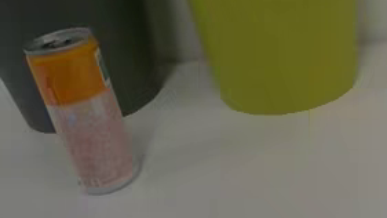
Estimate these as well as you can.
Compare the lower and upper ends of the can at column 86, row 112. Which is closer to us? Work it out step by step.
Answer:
Ends: upper column 56, row 31; lower column 116, row 189
Axis, lower to upper (right, down, forward): (-0.24, -0.88, -0.41)
Result: Upper
